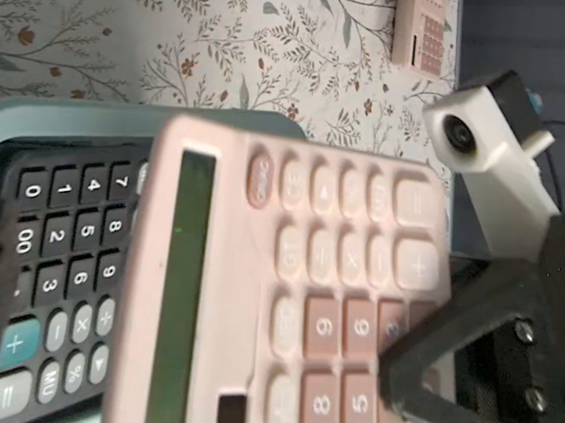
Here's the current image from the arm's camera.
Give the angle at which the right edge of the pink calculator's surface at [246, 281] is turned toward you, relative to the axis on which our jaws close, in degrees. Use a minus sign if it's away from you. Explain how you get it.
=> Normal (right, down, forward): (0.53, 0.08, -0.84)
Line between the fingertips: (1.00, -0.01, 0.02)
Result: -31
